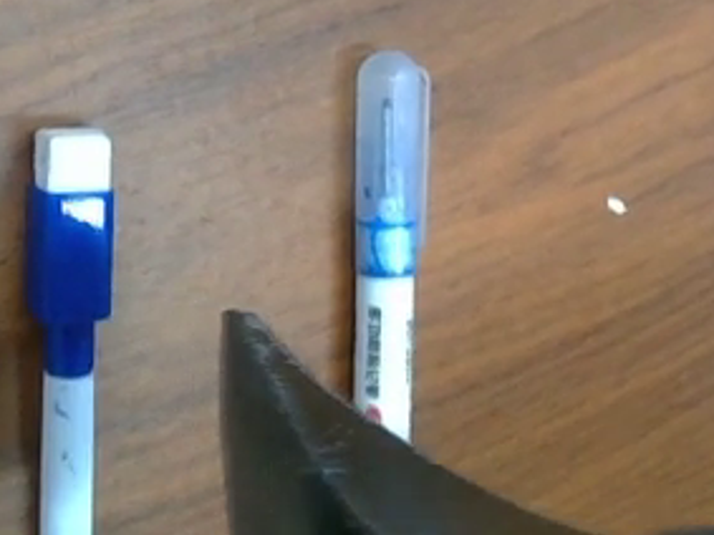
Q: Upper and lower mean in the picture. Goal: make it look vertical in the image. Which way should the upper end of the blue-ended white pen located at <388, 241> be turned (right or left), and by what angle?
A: Turn it left by 2°
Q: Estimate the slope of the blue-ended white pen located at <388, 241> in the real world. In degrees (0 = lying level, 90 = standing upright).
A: 3°
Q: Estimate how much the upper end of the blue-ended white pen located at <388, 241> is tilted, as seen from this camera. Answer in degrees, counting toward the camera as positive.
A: 7
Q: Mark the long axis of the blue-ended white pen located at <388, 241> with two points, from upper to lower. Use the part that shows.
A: <396, 51> and <380, 435>
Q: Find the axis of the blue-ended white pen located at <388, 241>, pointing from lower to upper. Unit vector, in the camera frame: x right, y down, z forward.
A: [0.05, -0.99, -0.15]
